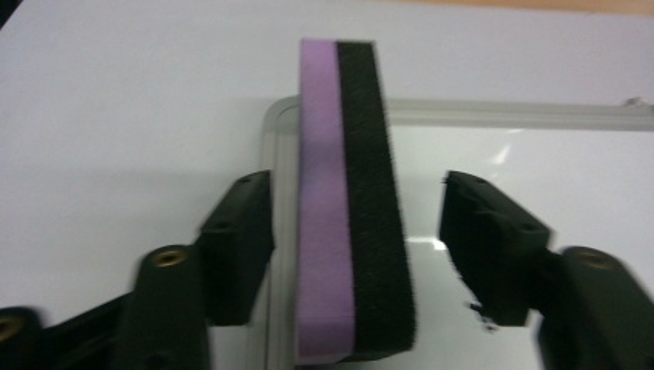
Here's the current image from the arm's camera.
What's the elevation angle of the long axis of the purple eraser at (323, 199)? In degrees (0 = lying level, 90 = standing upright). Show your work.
Ends: upper (317, 40); lower (328, 363)
Axis, lower to upper (right, down, forward): x=-0.04, y=-0.86, z=0.51
Up: x=0.06, y=-0.50, z=-0.86
Result: 0°.
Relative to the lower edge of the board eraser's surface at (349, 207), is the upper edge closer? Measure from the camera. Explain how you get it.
Normal (right, down, forward): x=0.05, y=-0.51, z=-0.86
Result: Nope.
